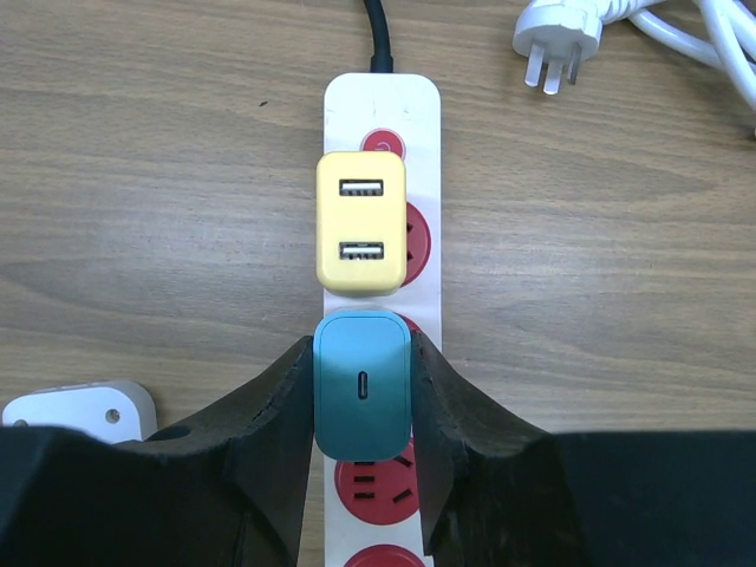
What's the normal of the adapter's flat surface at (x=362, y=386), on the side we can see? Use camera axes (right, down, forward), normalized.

[0.01, -0.01, -1.00]

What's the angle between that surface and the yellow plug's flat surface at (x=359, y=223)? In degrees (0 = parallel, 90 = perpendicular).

2°

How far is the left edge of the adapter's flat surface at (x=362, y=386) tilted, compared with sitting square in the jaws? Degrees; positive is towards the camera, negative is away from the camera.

1

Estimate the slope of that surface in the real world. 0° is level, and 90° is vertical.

2°

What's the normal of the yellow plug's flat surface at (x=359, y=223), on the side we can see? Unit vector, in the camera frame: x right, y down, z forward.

[0.04, -0.03, -1.00]

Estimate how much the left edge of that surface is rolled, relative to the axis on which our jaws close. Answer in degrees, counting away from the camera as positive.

-3

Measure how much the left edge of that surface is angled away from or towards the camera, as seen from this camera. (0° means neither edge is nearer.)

0°

